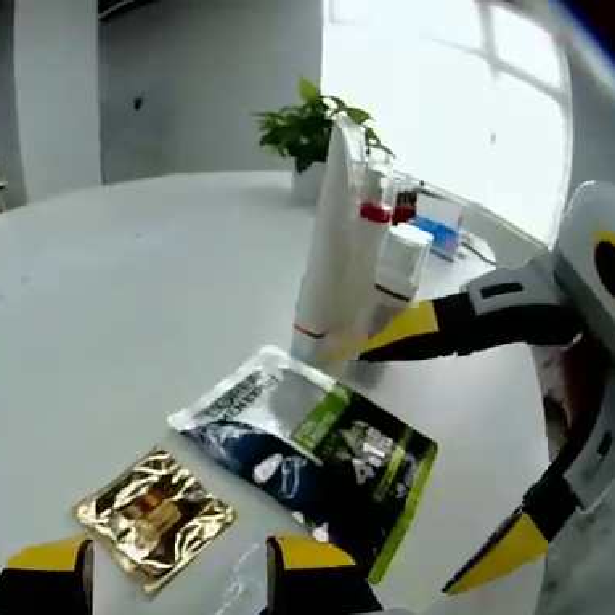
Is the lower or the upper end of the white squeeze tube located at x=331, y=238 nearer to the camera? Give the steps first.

Ends: lower x=302, y=361; upper x=348, y=117
Axis, upper to lower (right, down, forward): (-0.22, 0.85, 0.48)
Result: Upper.

